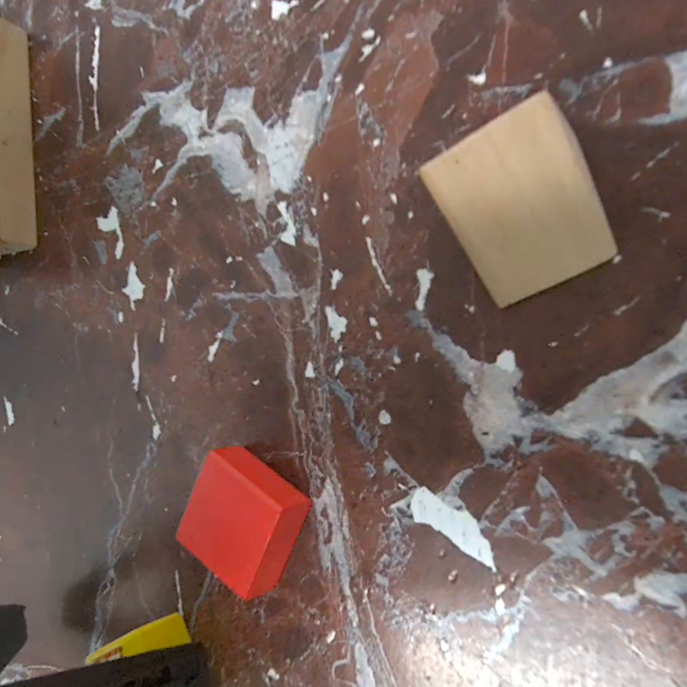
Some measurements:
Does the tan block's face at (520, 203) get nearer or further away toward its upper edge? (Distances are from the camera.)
Nearer
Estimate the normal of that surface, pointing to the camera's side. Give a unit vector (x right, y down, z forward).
(-0.16, 0.63, -0.76)
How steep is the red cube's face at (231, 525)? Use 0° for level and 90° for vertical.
1°
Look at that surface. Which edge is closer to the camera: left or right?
The right edge
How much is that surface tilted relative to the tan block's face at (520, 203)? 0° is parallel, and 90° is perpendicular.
46°
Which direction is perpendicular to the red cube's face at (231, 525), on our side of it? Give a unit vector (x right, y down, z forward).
(-0.53, -0.06, -0.85)
